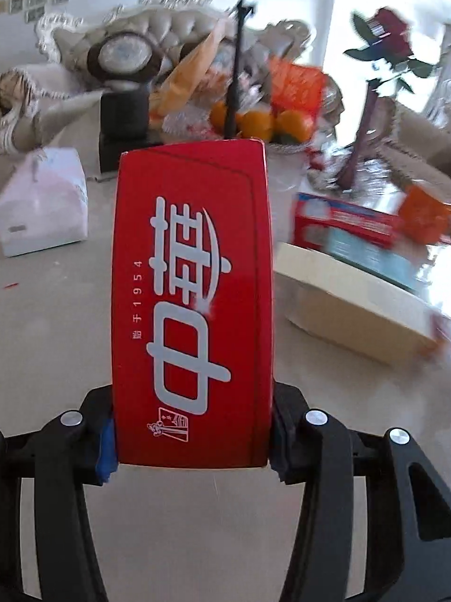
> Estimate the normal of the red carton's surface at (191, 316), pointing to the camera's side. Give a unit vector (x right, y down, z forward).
[0.03, -0.03, -1.00]
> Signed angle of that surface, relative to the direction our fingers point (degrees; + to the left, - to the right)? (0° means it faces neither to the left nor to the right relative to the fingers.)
6
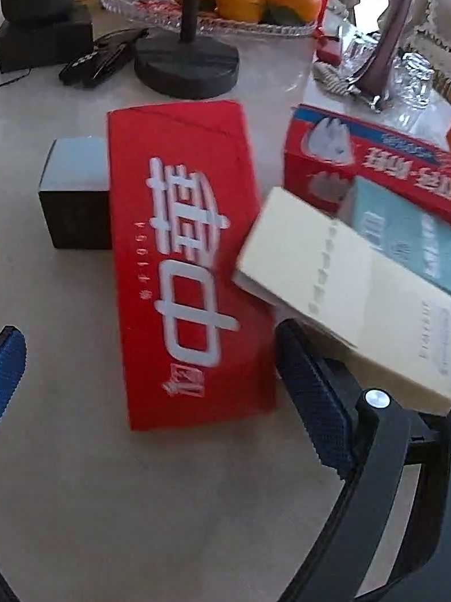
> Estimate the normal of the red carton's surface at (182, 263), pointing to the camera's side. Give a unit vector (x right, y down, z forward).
[0.26, 0.01, -0.97]
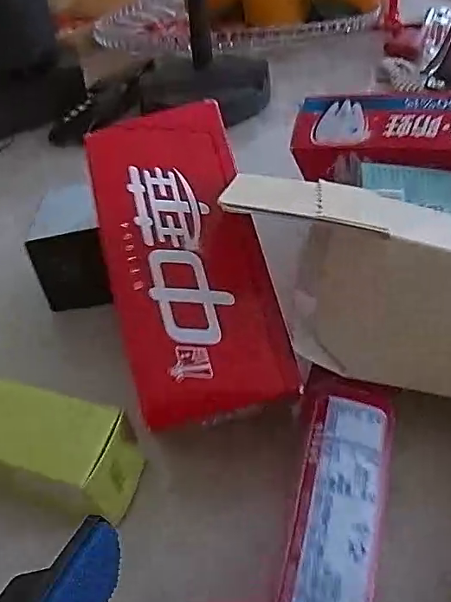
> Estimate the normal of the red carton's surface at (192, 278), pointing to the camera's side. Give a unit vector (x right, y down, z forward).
[0.01, -0.24, -0.97]
